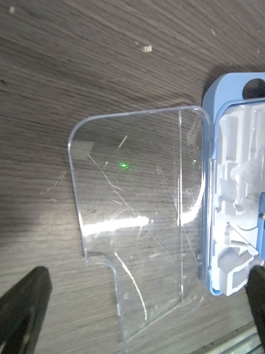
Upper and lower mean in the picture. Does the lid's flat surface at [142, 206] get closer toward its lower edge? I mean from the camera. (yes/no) no
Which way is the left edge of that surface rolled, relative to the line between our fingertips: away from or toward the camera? toward
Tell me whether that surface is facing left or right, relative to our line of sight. right
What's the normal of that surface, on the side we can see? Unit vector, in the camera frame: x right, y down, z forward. x=0.49, y=0.26, z=-0.83
